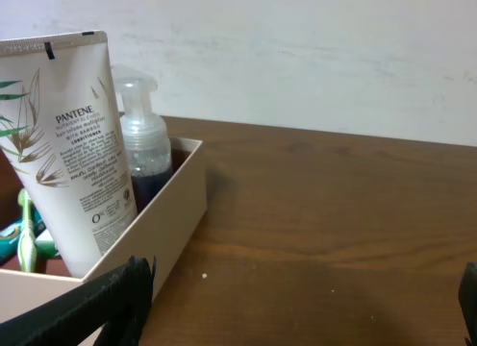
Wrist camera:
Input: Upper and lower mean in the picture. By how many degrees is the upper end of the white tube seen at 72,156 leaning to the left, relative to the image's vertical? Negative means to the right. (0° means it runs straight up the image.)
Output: 16
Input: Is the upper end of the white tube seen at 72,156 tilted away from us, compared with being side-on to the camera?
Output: no
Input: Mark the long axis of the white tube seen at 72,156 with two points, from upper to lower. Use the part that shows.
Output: 35,26 and 105,269
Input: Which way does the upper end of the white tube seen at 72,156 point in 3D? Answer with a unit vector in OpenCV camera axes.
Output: (-0.05, -0.91, -0.41)
